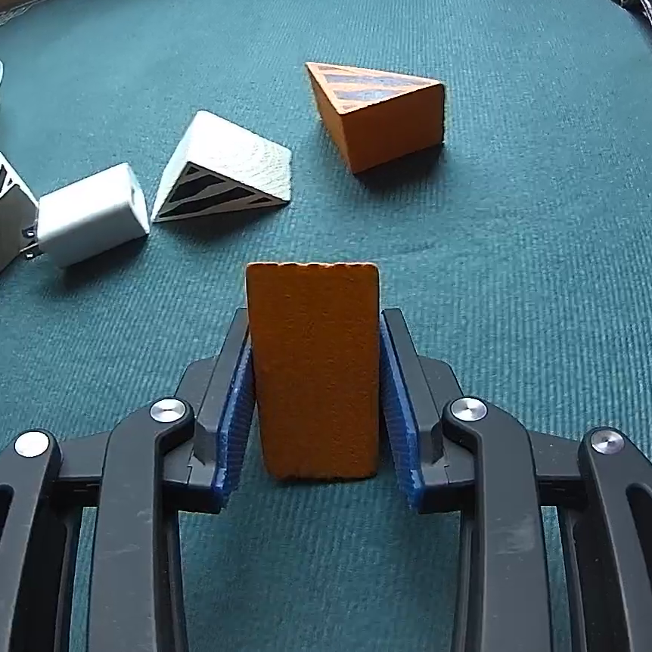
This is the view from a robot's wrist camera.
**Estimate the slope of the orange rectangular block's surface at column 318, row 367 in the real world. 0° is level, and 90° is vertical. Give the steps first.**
Normal (right, down, forward): x=-0.01, y=0.34, z=-0.94
Up: x=-0.17, y=-0.43, z=-0.89
Result: 46 degrees

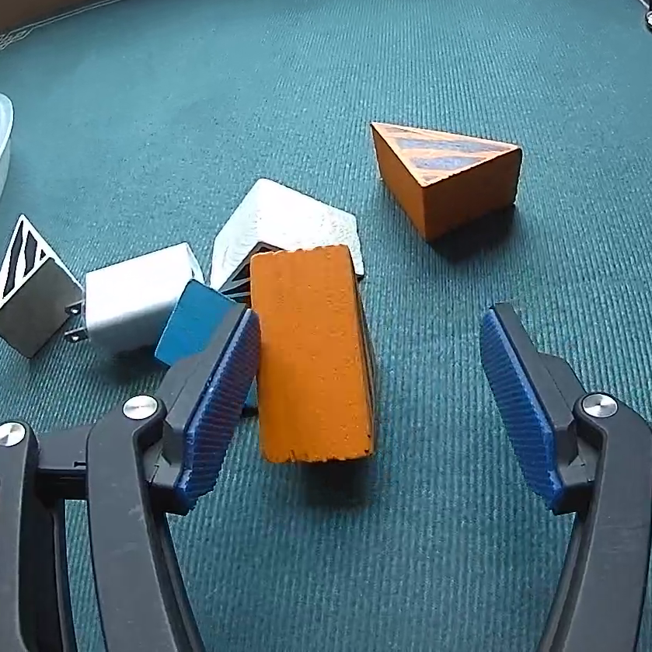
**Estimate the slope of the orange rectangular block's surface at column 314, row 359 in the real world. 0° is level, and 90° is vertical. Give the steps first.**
Normal (right, down, forward): x=-0.20, y=-0.18, z=-0.96
Up: x=-0.19, y=-0.46, z=-0.87
Result: 17 degrees

